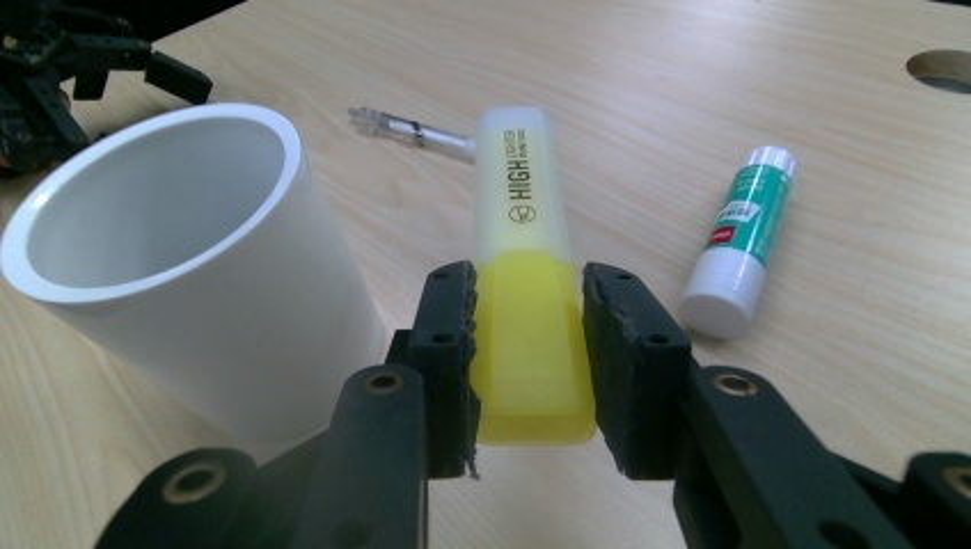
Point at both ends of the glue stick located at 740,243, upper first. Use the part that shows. 773,146 and 709,334
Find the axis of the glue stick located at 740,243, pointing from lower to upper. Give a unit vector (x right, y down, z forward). [0.49, -0.72, 0.49]
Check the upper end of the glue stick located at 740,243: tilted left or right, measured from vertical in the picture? Right
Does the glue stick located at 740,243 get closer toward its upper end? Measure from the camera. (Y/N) N
